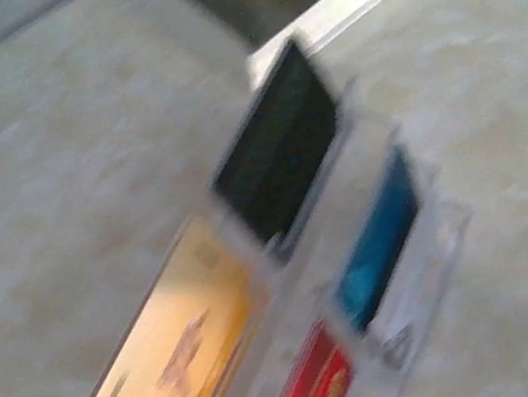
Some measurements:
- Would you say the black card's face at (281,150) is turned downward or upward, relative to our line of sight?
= up
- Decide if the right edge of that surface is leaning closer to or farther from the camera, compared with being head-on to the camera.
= farther
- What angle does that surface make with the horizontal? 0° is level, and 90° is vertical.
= 50 degrees
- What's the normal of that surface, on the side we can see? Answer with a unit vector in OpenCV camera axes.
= [0.68, -0.09, -0.72]
